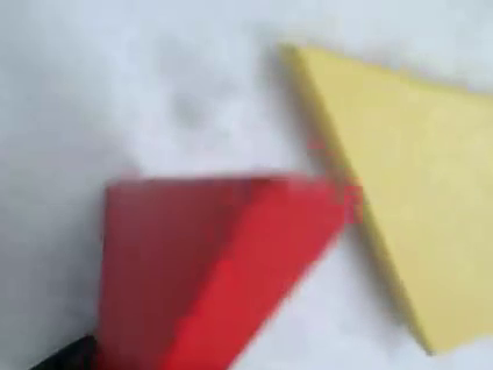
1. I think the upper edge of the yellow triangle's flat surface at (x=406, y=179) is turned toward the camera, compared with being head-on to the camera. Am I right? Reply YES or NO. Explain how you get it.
Normal (right, down, forward): [0.19, 0.25, -0.95]
Result: YES
